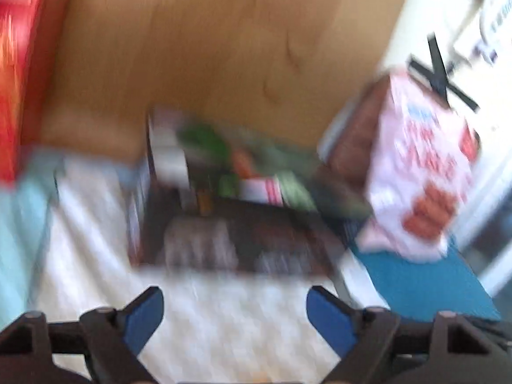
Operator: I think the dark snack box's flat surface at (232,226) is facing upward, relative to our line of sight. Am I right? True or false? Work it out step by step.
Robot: Normal (right, down, forward): x=0.33, y=0.54, z=-0.78
Result: False.
